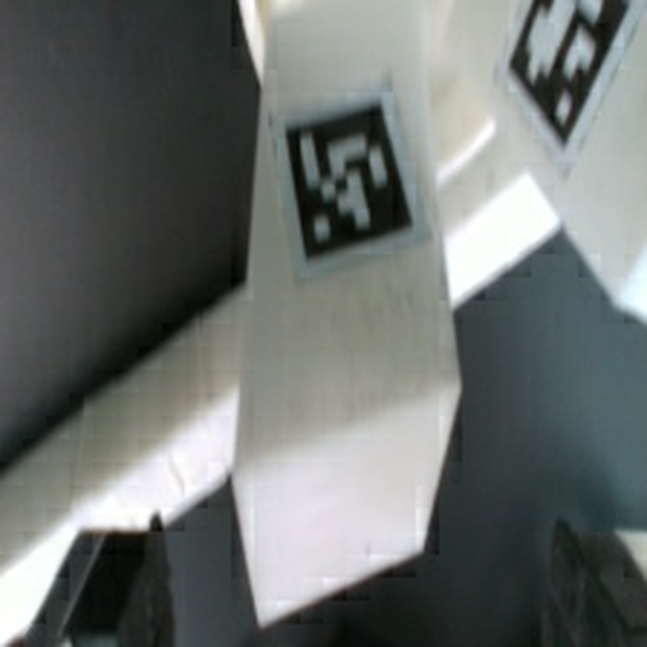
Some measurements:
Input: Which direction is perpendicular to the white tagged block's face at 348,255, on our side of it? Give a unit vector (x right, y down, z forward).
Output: [-0.01, -0.58, -0.81]
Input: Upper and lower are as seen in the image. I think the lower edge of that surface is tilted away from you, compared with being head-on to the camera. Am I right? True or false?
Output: false
